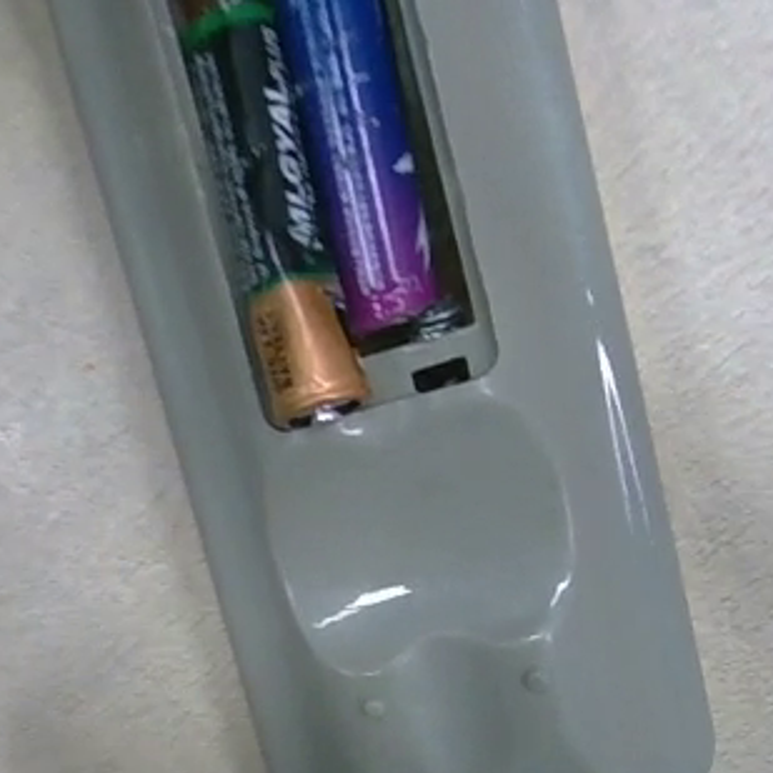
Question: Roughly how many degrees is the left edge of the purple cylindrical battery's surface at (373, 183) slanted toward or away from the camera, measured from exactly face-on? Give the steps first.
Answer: Normal (right, down, forward): [0.05, 0.05, -1.00]
Result: 2 degrees toward

